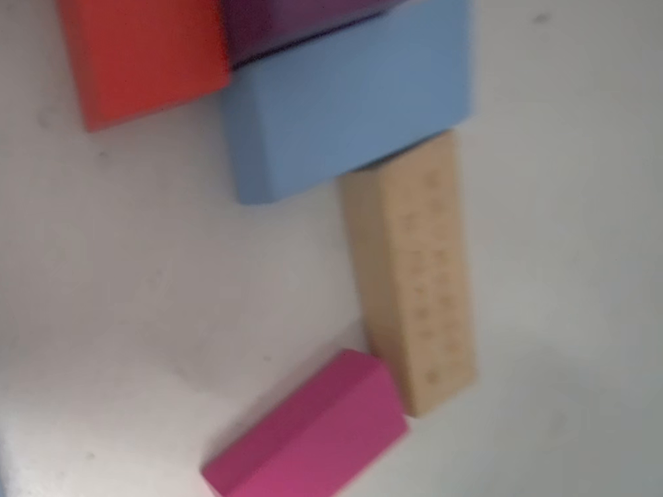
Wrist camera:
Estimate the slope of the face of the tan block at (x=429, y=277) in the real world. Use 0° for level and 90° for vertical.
1°
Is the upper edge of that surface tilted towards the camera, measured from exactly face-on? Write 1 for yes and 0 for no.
1
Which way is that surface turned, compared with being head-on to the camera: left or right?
right
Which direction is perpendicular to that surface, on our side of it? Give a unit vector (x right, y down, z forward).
[0.71, 0.11, -0.69]
